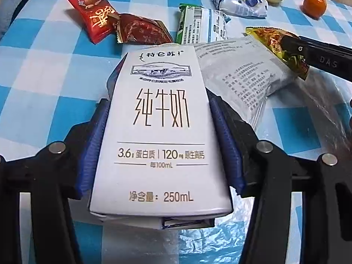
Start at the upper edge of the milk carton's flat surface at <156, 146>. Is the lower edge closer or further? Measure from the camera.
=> closer
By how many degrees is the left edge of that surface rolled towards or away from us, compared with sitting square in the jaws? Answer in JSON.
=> {"direction": "none", "degrees": 0}
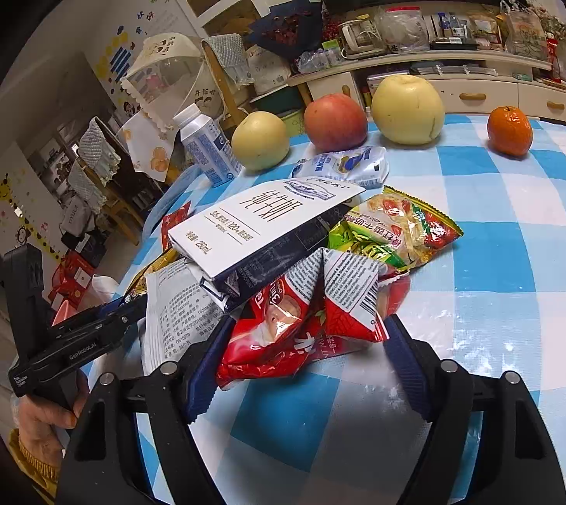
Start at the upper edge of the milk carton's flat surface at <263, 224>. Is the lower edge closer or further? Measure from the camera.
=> closer
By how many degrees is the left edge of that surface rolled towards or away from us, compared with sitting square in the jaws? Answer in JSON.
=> {"direction": "towards", "degrees": 6}
